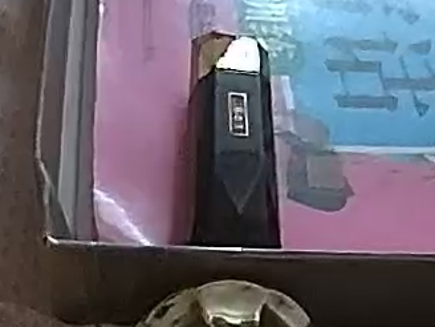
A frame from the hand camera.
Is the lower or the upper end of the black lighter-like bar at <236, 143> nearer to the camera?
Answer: the lower end
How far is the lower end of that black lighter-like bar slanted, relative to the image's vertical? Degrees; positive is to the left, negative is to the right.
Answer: -2
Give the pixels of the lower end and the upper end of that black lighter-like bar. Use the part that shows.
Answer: <239, 249> and <233, 36>
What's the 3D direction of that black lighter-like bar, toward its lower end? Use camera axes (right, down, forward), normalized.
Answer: [0.01, 0.75, -0.66]
